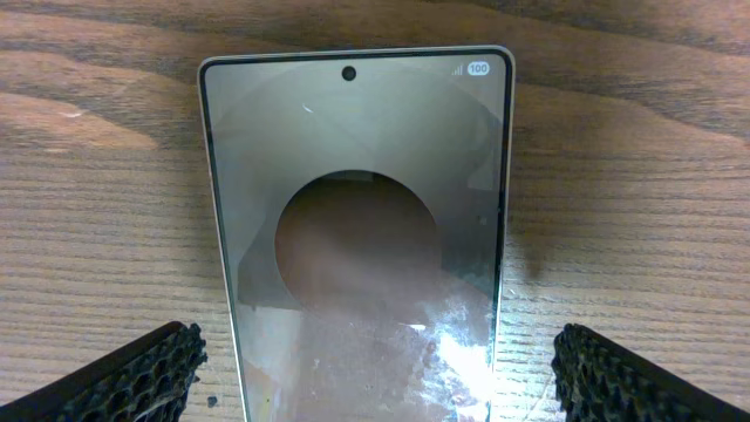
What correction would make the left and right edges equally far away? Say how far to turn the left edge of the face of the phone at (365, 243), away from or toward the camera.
Turn it toward the camera by 5°.
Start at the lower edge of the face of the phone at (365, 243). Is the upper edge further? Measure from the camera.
No.
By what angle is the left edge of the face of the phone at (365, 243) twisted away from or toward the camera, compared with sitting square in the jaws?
Away from the camera by 3°.
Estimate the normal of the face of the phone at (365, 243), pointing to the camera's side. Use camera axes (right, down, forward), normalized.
x=-0.05, y=0.26, z=-0.97
